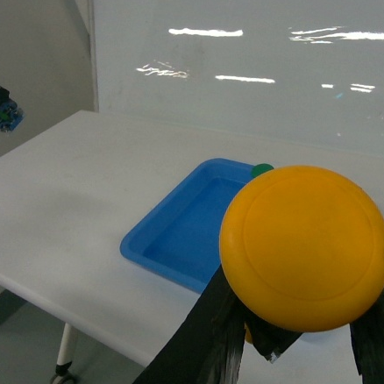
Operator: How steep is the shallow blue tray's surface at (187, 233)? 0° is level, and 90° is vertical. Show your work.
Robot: Normal (right, down, forward): [-0.24, -0.76, -0.61]
Up: [-0.24, -0.76, -0.61]
Result: 0°
